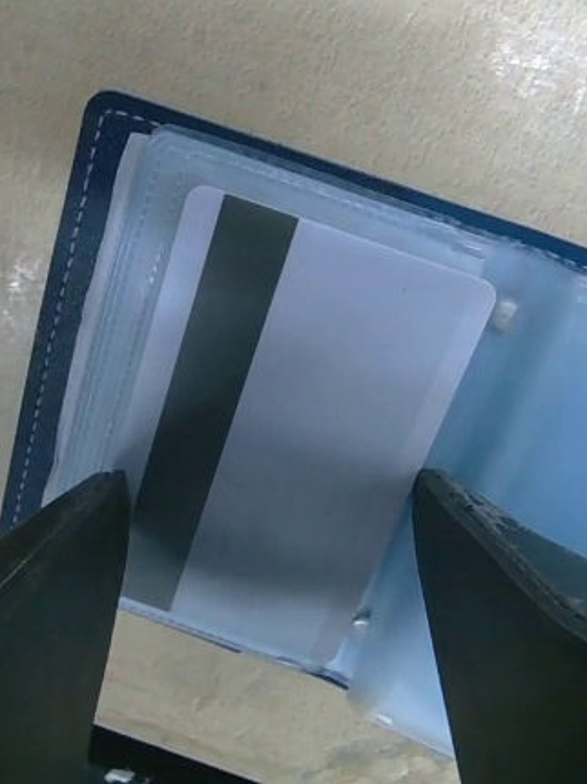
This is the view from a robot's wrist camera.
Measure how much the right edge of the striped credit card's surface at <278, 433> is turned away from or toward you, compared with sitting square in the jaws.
7° toward me

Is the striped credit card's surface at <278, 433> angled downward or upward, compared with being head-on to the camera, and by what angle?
24° downward

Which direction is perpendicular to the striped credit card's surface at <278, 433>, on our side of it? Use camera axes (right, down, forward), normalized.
[-0.09, 0.35, -0.93]

